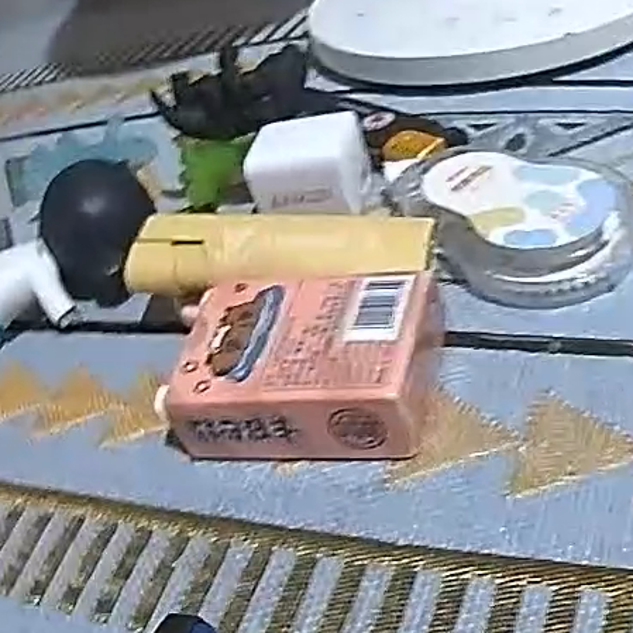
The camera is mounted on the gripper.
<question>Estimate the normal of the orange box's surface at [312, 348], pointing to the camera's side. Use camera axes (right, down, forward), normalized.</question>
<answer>(-0.30, -0.72, -0.62)</answer>
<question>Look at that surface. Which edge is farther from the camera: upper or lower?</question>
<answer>Upper</answer>
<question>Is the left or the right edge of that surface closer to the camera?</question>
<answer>Right</answer>
